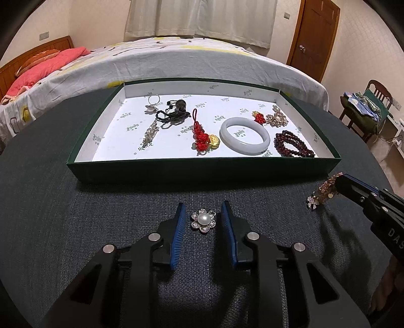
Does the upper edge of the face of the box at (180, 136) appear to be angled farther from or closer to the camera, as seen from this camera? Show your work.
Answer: Normal (right, down, forward): x=0.08, y=-0.66, z=-0.75
Result: farther from the camera
